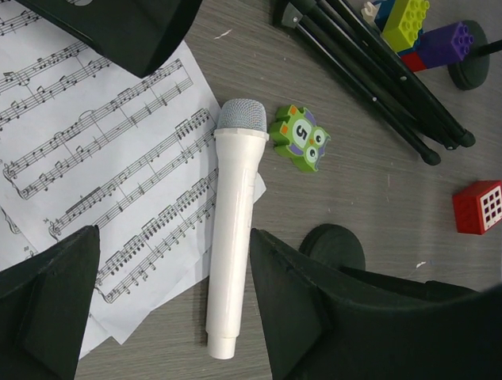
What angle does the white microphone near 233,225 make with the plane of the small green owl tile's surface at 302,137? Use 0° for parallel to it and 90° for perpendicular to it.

4°

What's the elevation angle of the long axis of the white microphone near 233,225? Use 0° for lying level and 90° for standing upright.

5°

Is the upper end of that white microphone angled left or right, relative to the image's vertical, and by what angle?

6° right

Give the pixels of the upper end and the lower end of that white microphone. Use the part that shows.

245,99 and 219,358

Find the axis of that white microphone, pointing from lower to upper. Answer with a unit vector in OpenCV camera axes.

[0.10, -1.00, -0.02]

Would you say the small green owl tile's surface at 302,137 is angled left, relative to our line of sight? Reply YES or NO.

NO

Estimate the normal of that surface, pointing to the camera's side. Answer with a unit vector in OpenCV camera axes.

[0.65, 0.00, -0.76]

